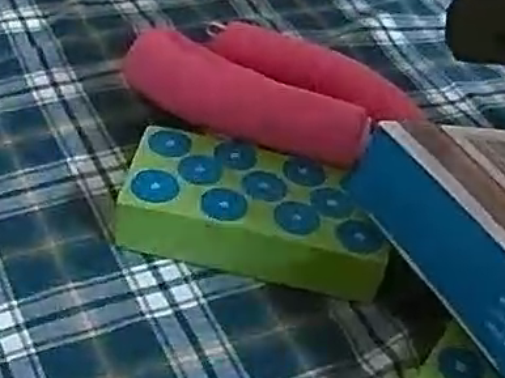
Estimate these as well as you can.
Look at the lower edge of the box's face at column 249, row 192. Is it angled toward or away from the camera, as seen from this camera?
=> toward the camera
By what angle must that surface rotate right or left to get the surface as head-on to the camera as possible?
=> turn it left by 12°
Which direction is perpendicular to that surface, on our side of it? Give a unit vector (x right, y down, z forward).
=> (0.16, -0.71, -0.69)
